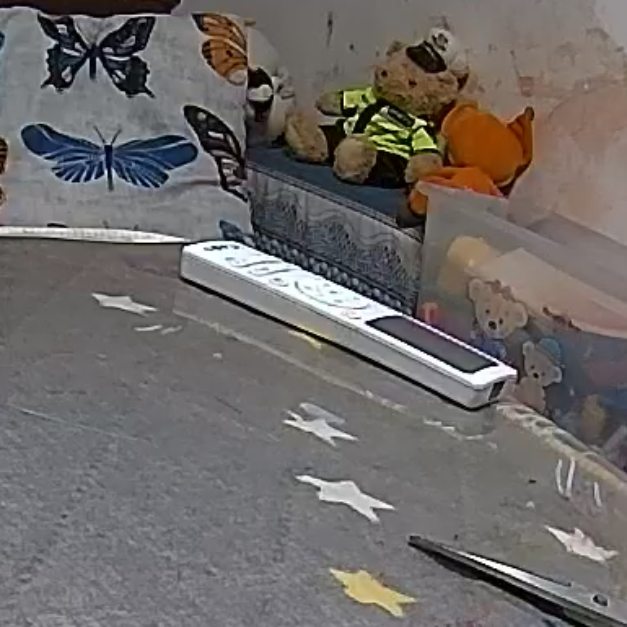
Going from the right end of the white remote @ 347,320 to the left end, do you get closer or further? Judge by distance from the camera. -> Further
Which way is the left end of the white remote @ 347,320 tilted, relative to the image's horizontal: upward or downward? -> Up
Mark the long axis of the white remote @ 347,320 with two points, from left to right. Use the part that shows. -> 182,253 and 508,397
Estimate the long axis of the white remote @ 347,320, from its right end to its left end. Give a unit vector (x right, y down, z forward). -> (-0.81, -0.32, 0.49)
